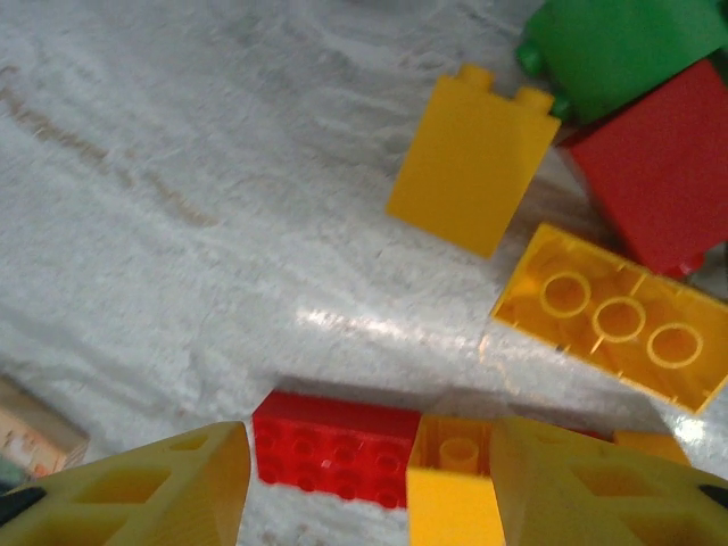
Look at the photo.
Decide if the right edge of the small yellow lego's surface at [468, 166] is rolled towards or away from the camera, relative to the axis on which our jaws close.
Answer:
Towards the camera.
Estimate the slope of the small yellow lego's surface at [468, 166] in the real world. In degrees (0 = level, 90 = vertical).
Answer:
1°.
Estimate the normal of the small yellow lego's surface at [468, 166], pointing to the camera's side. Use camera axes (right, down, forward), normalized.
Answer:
(-0.28, 0.26, -0.92)
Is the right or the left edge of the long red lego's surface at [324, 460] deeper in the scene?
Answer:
The left edge.
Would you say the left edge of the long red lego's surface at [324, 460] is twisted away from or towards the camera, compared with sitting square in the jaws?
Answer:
Away from the camera.
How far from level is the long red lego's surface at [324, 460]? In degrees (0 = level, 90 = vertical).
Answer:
3°.
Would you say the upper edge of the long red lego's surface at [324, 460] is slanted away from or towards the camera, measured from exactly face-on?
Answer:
Towards the camera.
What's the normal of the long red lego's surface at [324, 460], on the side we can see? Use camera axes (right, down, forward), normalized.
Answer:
(-0.26, 0.24, -0.94)
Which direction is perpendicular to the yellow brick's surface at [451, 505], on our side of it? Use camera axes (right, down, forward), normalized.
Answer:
(-0.26, 0.28, -0.92)
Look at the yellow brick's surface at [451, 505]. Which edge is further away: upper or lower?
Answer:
The lower edge.
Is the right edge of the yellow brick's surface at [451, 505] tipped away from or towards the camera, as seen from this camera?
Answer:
Towards the camera.
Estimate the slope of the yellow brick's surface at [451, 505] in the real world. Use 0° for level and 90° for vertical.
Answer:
0°.
